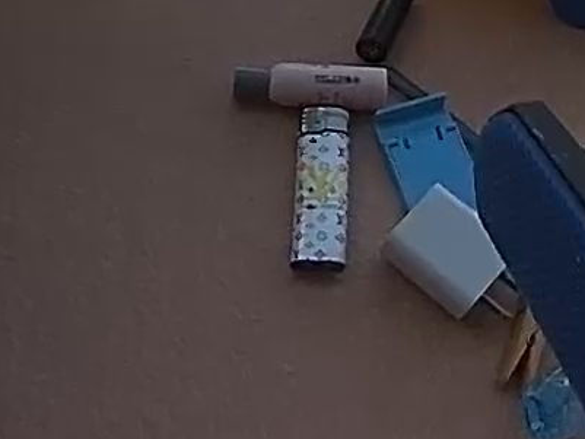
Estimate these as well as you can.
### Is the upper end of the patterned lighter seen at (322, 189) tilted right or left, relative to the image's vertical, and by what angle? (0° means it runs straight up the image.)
2 degrees right

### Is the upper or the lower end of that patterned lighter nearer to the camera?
lower

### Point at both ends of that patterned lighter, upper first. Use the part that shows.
(325, 105) and (318, 272)

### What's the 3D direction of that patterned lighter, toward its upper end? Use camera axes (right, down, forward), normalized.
[0.04, -0.86, 0.51]

